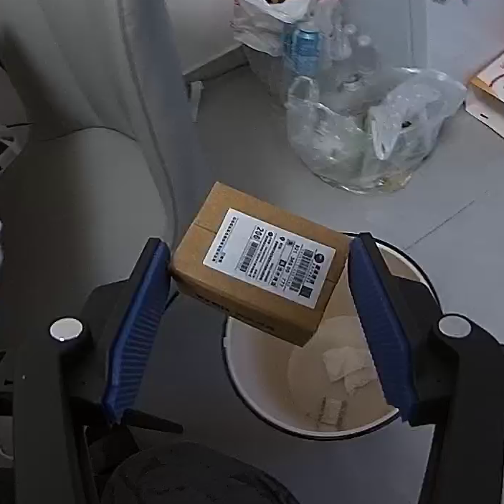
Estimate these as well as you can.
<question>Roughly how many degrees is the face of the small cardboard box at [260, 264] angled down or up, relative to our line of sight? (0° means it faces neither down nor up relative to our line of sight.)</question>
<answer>Up by 17 degrees.</answer>
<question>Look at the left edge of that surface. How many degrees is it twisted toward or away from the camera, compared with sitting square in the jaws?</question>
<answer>Toward the camera by 2 degrees.</answer>
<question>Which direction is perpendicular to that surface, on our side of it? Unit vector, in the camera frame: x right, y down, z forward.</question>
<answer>[0.03, -0.32, -0.95]</answer>
